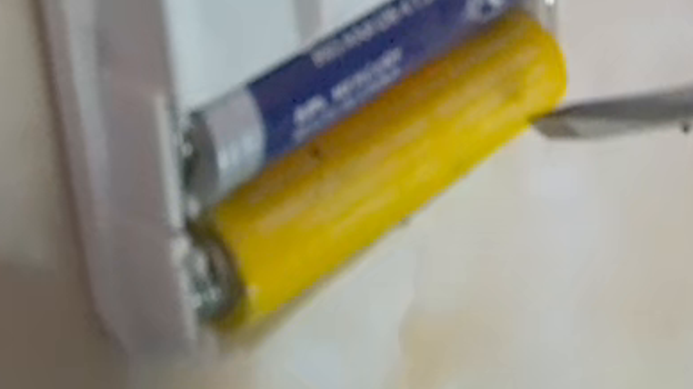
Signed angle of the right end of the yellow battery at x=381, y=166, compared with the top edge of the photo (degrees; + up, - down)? 36
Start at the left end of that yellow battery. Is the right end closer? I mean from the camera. no
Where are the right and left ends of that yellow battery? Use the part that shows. x=555, y=40 and x=203, y=294
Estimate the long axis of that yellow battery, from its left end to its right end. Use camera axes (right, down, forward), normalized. (0.73, -0.48, 0.49)
